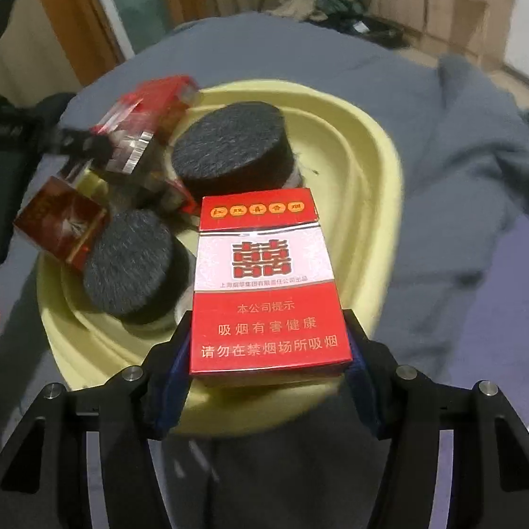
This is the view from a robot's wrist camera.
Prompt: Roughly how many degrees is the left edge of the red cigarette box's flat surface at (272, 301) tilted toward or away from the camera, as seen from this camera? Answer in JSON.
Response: {"direction": "away", "degrees": 5}

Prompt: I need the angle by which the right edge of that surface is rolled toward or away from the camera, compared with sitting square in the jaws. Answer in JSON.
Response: {"direction": "toward", "degrees": 6}

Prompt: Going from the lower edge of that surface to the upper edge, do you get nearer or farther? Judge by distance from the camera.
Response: farther

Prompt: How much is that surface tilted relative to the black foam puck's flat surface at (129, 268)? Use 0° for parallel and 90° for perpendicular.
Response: 15 degrees

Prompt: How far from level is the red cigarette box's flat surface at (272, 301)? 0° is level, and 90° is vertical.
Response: 13 degrees

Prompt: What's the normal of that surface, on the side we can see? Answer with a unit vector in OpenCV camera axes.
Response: [-0.10, -0.61, -0.79]

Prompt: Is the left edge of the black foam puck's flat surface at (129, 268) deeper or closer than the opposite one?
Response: deeper

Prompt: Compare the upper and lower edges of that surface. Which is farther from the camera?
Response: upper

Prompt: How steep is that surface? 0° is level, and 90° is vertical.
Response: 5 degrees

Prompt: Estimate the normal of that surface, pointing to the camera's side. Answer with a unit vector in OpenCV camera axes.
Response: [-0.26, -0.42, -0.87]

